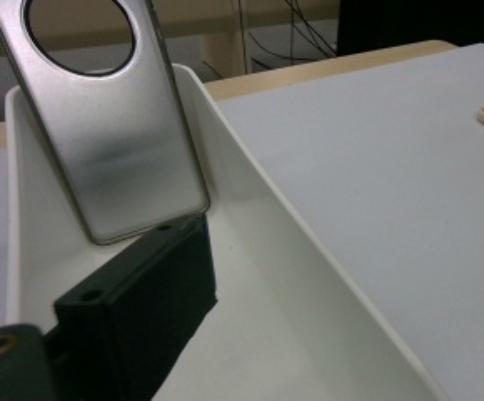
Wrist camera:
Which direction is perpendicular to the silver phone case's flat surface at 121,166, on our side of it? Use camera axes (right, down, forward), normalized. [0.26, 0.23, -0.94]
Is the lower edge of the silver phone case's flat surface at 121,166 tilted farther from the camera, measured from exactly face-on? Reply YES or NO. YES
